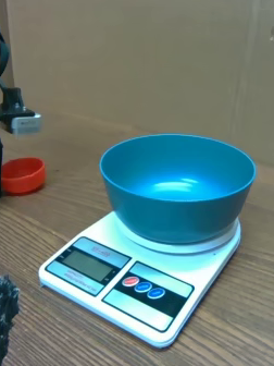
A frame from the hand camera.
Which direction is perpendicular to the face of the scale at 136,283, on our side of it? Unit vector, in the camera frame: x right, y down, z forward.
(-0.06, -0.84, -0.55)
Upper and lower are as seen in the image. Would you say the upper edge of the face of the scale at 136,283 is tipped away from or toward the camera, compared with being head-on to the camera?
Away from the camera
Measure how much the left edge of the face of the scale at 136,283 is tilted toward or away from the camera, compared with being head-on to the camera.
Away from the camera by 6°
